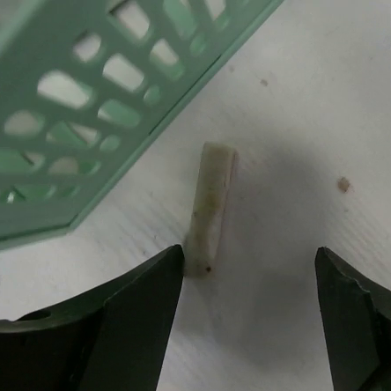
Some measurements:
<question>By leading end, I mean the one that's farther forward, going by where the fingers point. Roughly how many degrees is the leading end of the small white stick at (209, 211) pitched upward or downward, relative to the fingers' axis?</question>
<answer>up by 48 degrees</answer>
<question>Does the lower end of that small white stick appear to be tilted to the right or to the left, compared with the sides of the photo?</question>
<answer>left</answer>
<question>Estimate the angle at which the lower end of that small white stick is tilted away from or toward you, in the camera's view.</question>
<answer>away by 11 degrees</answer>
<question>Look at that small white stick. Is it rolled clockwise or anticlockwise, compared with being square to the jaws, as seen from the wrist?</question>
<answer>clockwise</answer>
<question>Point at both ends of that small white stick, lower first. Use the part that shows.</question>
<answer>(195, 277) and (223, 144)</answer>
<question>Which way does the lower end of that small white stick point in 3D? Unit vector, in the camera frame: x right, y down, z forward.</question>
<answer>x=-0.20, y=0.97, z=0.14</answer>
